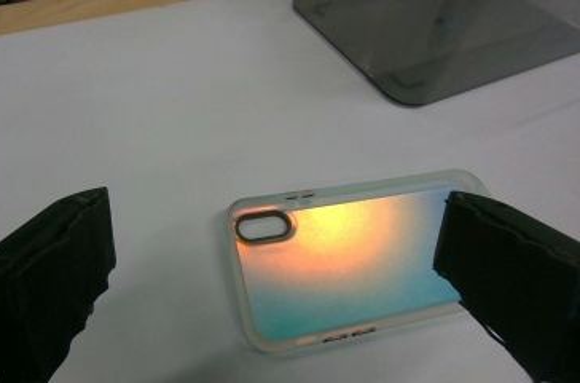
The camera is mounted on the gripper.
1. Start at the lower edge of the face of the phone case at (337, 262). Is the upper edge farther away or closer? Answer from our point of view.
Farther away.
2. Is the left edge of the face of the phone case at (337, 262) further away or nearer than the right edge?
Nearer.
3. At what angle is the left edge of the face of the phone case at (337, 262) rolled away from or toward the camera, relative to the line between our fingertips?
2° toward the camera.
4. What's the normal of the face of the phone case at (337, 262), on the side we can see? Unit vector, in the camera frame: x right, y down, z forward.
(0.15, -0.57, -0.81)
